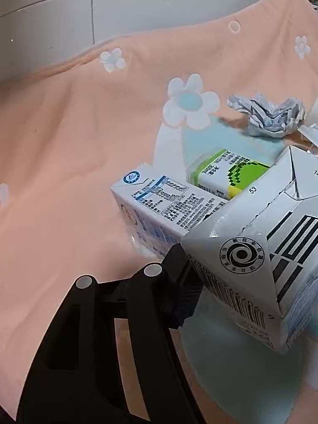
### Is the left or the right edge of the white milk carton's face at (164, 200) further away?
left

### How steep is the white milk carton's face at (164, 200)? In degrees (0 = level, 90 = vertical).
3°

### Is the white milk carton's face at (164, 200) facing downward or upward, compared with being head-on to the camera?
up

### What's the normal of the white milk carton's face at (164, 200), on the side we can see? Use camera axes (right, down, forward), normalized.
[-0.24, -0.69, -0.68]

